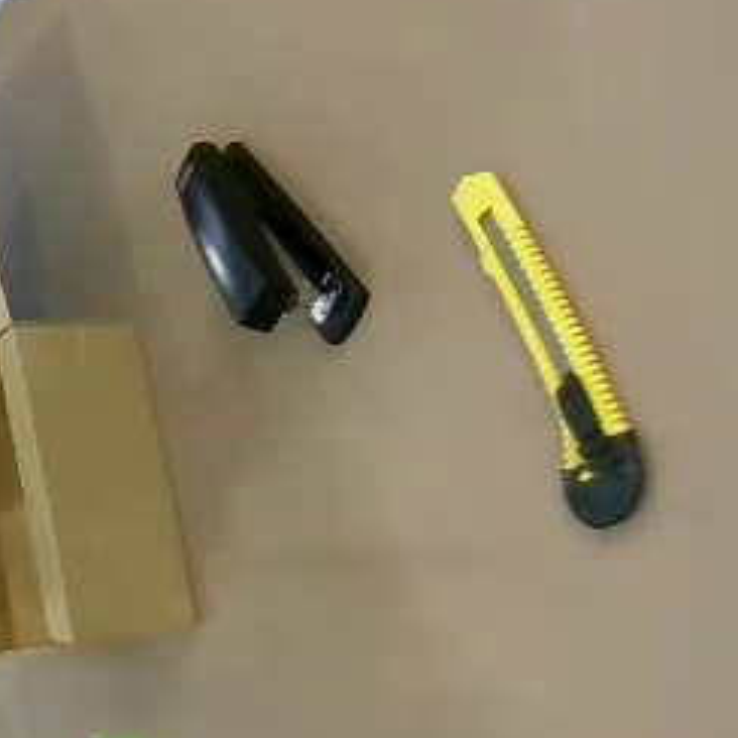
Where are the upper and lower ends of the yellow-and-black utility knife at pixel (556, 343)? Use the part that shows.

(474, 173) and (626, 519)

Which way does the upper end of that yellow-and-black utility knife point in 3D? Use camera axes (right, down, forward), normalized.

x=-0.36, y=-0.88, z=0.32

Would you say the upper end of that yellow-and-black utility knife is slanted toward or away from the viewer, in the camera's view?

away

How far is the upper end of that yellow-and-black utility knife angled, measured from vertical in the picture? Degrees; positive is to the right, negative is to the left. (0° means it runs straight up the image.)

-24

